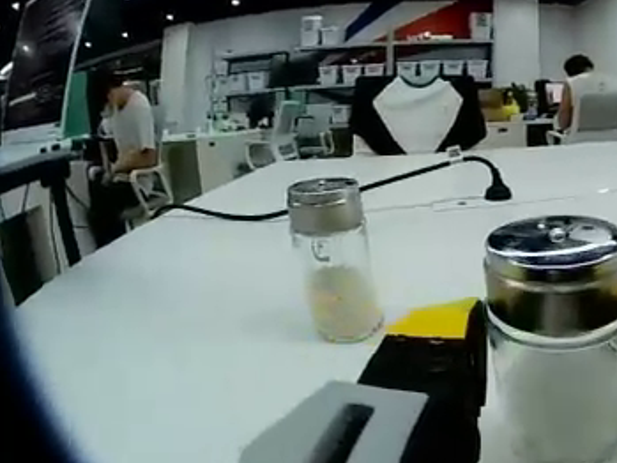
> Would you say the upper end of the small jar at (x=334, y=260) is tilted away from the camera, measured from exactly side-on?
Nope.
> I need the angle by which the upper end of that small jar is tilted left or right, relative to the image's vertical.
Left by 10 degrees.
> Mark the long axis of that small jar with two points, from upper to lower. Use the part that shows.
(x=323, y=178) and (x=352, y=341)
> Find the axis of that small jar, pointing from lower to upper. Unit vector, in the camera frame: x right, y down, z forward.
[-0.13, -0.95, -0.27]
